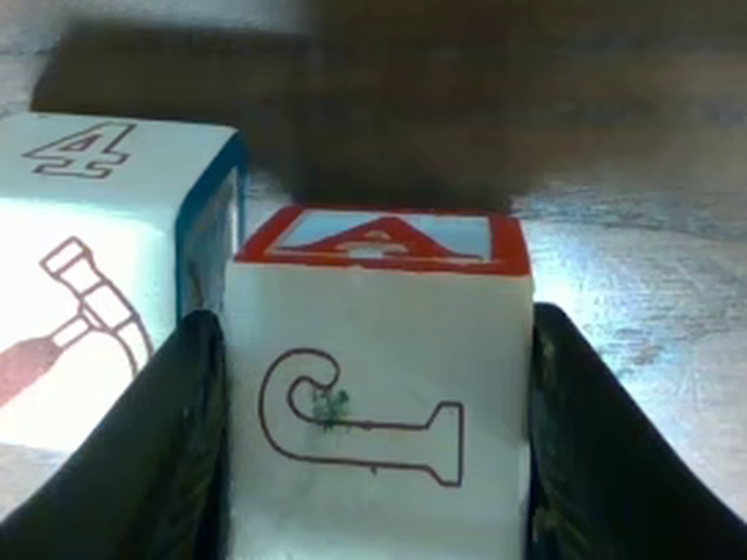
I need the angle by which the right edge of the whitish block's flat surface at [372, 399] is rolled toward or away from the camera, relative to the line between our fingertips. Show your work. Normal (right, down, forward): [-0.05, 0.21, -0.98]
Line between the fingertips: [1.00, 0.01, 0.01]
Result: 3 deg toward.
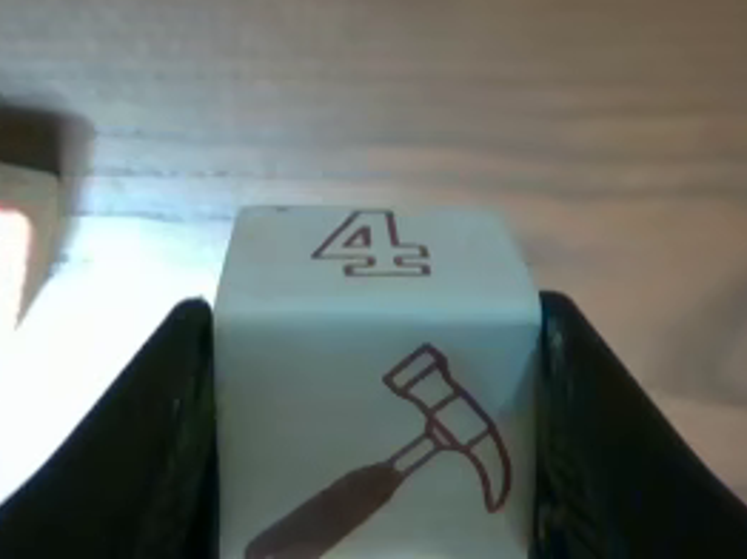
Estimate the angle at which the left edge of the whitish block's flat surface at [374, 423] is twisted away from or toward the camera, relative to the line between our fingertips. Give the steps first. Normal (right, down, forward): [0.02, 0.37, -0.93]
Line between the fingertips: [1.00, 0.01, 0.01]
Result: 1 deg toward.
